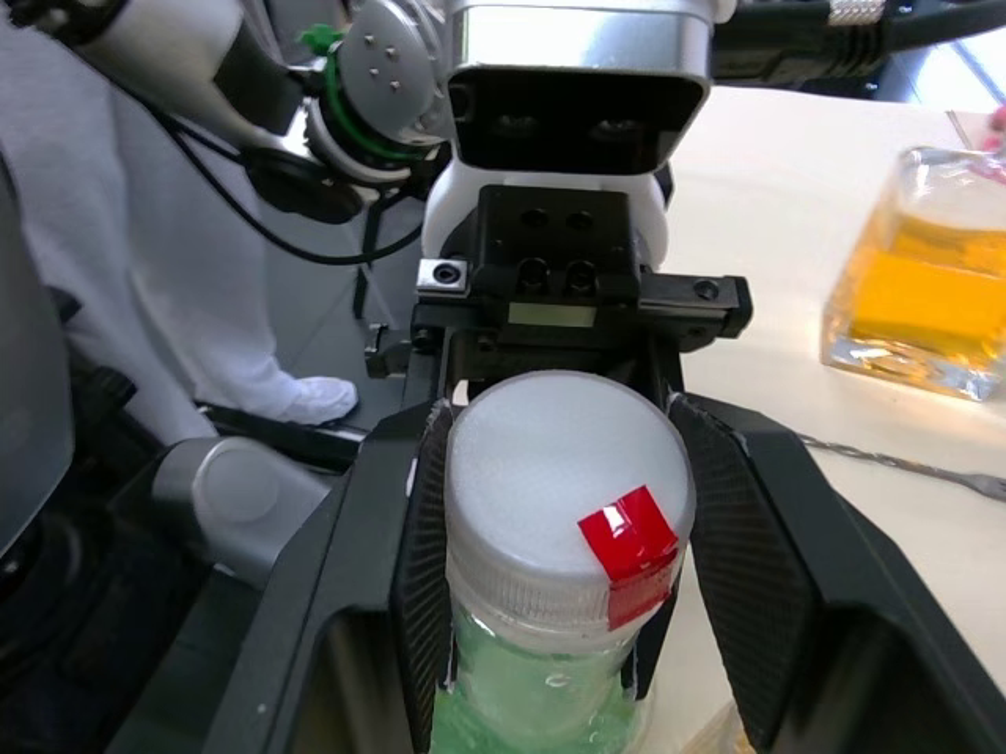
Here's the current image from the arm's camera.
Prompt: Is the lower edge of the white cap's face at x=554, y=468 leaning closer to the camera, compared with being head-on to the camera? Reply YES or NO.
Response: YES

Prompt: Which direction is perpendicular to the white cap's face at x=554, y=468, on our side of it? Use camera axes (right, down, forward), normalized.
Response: (-0.02, -0.67, -0.74)

